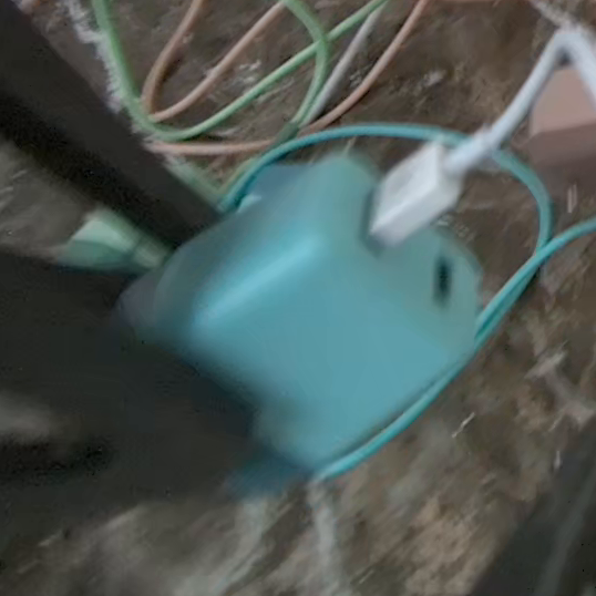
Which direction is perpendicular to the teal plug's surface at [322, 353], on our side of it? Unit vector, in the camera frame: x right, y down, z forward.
x=-0.07, y=0.66, z=-0.75
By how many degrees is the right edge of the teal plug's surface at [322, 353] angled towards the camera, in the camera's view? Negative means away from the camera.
3
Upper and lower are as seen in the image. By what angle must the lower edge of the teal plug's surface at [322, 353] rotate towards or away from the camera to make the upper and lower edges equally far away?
turn it 45 degrees towards the camera
